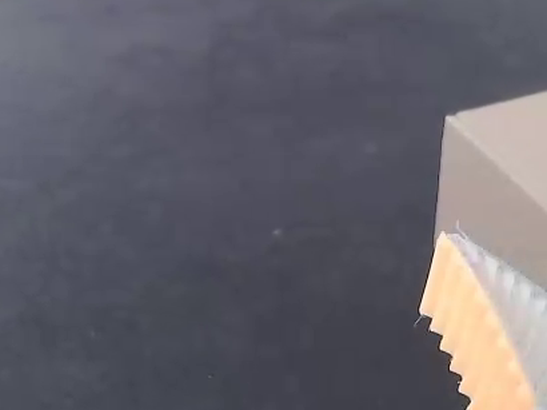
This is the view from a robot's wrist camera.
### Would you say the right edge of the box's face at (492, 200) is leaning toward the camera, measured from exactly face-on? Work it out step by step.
Normal (right, down, forward): (-0.94, 0.23, -0.24)
Result: Yes.

